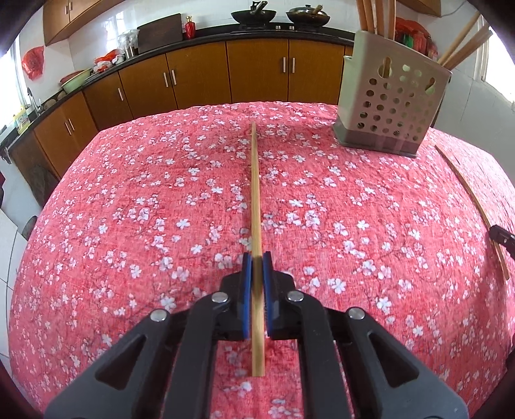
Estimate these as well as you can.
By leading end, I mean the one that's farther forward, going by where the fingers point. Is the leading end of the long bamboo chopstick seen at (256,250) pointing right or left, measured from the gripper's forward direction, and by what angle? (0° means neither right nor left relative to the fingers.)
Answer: 1 deg left.
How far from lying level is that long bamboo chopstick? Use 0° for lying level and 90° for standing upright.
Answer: 1 deg.
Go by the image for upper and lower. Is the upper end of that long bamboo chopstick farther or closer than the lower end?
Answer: Farther.
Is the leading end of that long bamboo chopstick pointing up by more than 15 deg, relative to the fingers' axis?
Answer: Yes.
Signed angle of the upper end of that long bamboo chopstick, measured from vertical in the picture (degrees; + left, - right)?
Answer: 1
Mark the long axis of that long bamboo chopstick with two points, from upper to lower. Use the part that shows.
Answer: (254,121) and (259,376)
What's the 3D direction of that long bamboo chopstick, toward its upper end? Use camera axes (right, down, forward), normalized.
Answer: x=-0.02, y=-0.77, z=0.64
